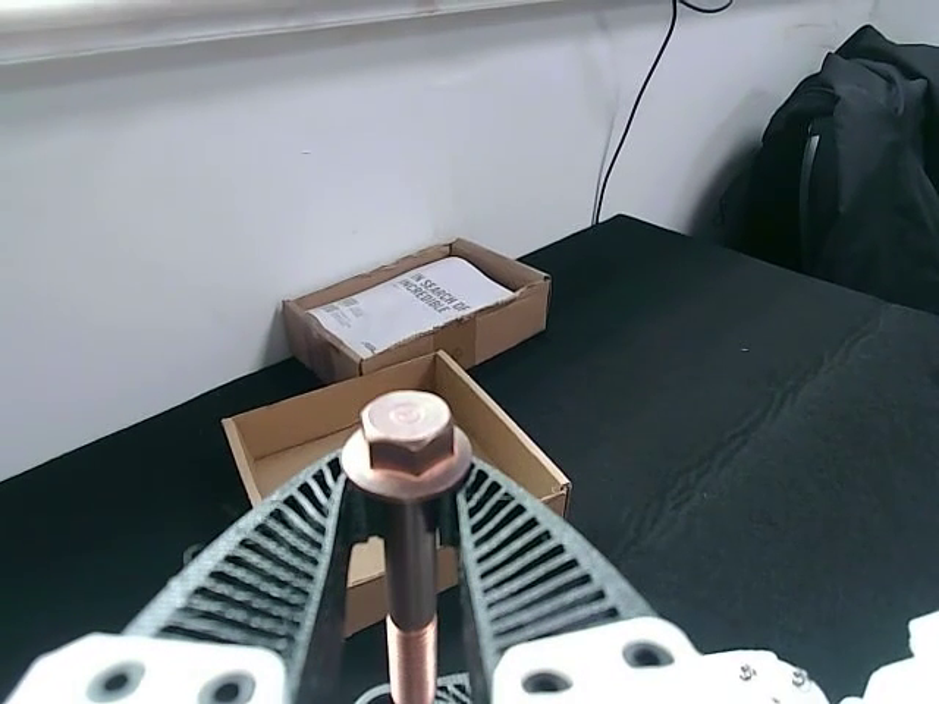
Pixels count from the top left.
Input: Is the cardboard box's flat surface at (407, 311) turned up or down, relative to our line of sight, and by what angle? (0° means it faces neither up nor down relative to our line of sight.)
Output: up by 60°
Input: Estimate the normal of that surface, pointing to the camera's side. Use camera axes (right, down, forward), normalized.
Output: (0.02, -0.83, -0.55)
